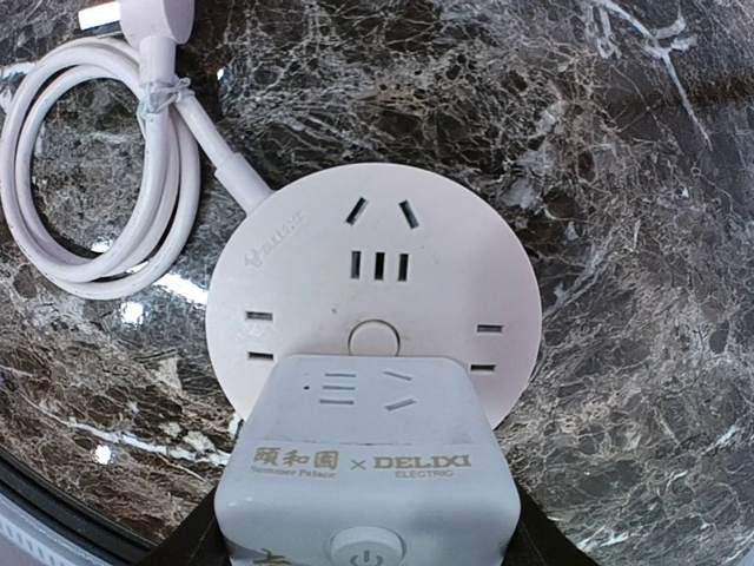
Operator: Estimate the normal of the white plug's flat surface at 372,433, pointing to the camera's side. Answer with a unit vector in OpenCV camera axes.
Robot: (0.05, -0.96, -0.28)
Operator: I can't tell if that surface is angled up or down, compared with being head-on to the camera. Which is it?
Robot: up
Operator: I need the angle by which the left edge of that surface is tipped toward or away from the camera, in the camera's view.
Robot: toward by 5 degrees
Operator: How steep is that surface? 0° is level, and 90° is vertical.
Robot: 89 degrees
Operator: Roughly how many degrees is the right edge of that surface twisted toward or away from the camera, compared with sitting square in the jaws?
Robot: away by 3 degrees
